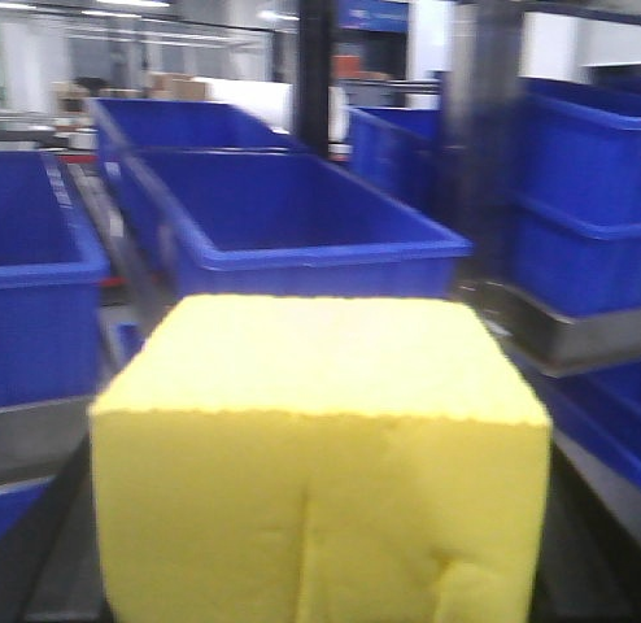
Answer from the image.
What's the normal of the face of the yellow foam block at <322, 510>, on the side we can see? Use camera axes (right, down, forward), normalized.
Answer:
x=-0.03, y=0.37, z=-0.93
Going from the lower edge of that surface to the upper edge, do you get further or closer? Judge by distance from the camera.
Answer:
Closer
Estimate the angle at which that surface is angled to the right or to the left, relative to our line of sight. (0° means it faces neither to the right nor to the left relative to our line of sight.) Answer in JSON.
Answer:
{"direction": "left", "degrees": 2}
